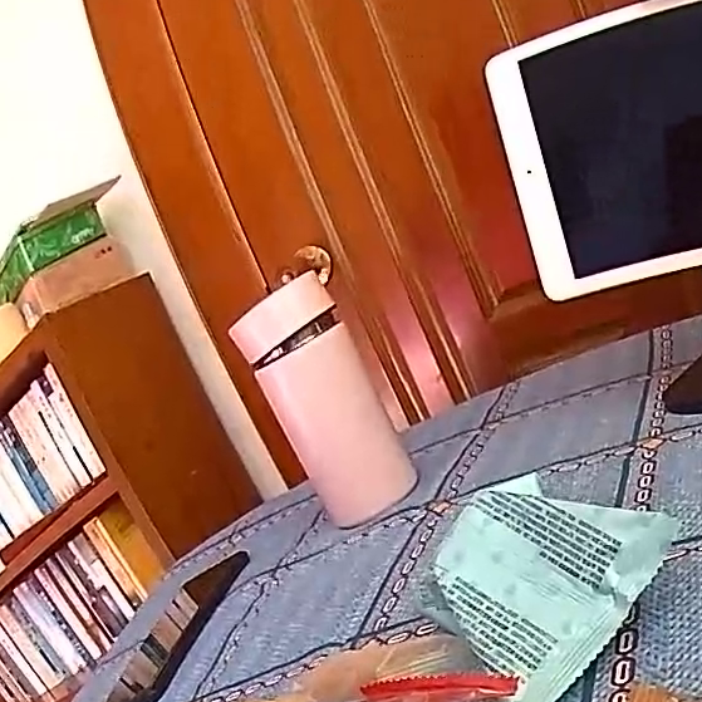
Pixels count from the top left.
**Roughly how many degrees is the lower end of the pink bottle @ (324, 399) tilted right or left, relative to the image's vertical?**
26 degrees right.

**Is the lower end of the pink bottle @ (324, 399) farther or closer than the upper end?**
Farther.

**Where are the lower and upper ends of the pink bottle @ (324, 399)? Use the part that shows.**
(381, 511) and (271, 287)

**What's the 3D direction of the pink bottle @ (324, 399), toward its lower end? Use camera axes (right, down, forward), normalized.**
(0.44, 0.89, 0.11)

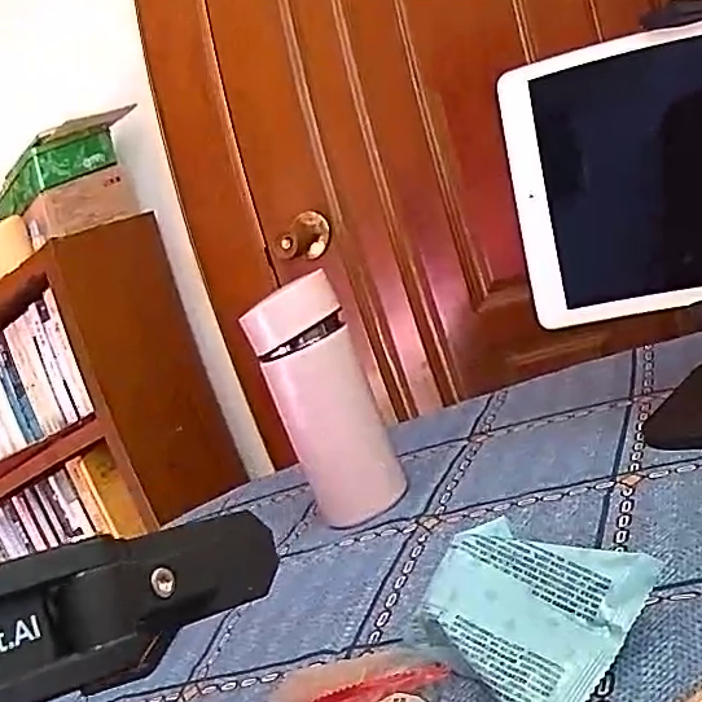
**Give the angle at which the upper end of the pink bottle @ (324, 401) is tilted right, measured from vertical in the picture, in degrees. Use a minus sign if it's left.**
-22

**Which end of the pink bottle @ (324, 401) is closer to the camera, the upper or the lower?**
The upper end.

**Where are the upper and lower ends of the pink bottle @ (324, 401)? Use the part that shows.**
(280, 286) and (373, 516)

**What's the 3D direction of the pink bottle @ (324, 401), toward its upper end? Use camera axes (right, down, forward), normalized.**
(-0.37, -0.91, -0.19)

